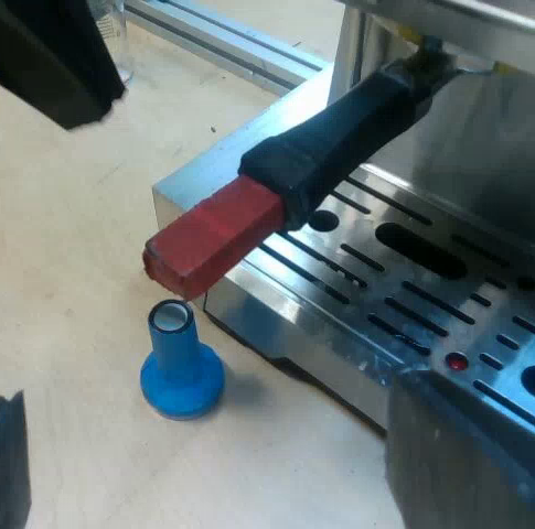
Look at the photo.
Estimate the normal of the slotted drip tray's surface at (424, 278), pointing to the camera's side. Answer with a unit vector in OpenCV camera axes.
x=0.00, y=-0.66, z=-0.75

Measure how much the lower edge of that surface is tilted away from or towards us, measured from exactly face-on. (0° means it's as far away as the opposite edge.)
41° towards us.

